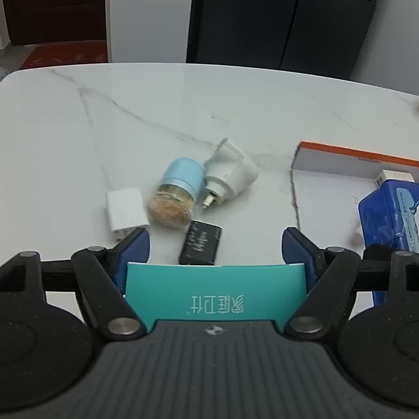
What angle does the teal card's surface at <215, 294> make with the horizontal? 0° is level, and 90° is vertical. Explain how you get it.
Normal (right, down, forward): (0.02, -0.36, -0.93)
Up: (0.11, -0.57, -0.81)
Result: 15 deg.
